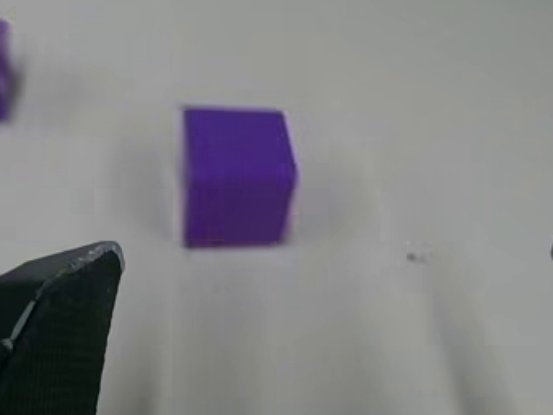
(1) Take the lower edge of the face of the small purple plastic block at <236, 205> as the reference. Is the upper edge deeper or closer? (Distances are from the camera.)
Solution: closer
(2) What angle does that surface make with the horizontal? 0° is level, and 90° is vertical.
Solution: 89°
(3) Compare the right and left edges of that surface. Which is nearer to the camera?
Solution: left
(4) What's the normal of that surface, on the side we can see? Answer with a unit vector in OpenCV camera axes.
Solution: (0.15, 0.68, -0.71)
